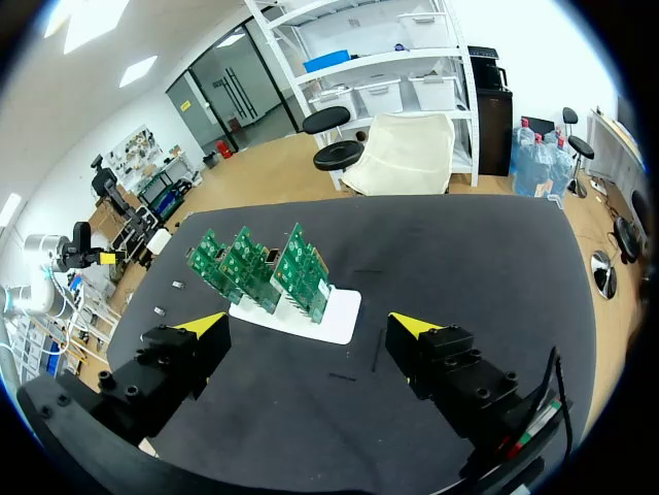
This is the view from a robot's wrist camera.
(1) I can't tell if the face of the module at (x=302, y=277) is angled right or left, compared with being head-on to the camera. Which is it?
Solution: right
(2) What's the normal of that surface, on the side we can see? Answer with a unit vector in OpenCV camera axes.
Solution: x=0.92, y=0.02, z=-0.40
